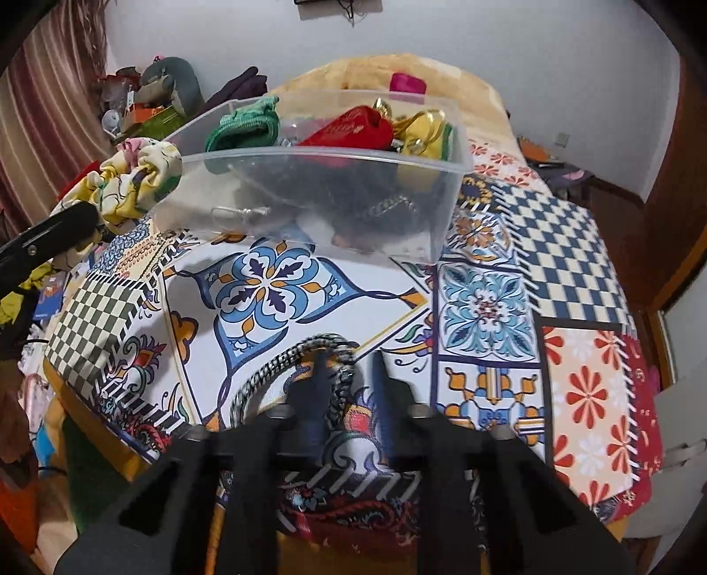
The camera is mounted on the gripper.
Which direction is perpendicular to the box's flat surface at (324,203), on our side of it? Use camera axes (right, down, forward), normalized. (-0.28, 0.81, -0.52)
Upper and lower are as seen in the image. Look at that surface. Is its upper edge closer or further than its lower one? closer
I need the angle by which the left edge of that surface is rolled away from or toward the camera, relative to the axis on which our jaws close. away by 17°
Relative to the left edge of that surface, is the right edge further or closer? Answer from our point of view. closer
